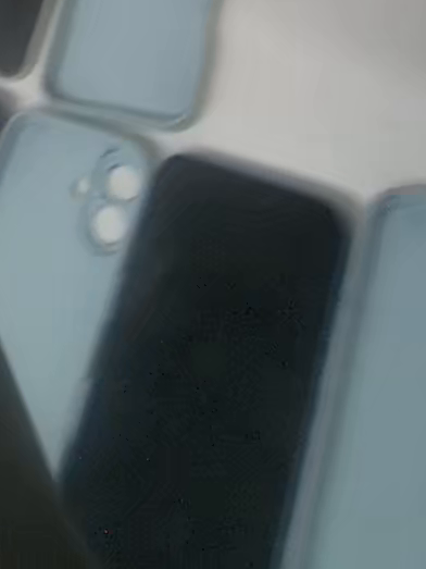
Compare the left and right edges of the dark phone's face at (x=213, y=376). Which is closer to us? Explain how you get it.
Normal (right, down, forward): [-0.24, -0.18, -0.95]
Result: right
